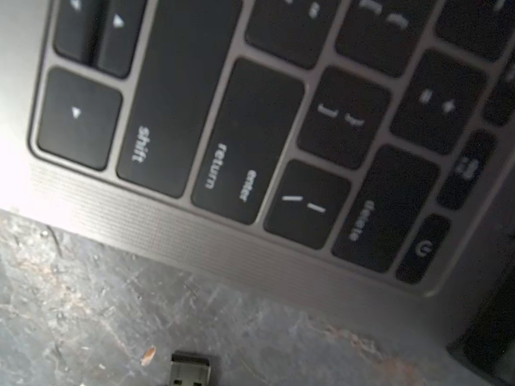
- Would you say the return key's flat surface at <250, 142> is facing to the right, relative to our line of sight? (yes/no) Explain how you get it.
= Normal (right, down, forward): (0.21, 0.12, -0.97)
Result: yes
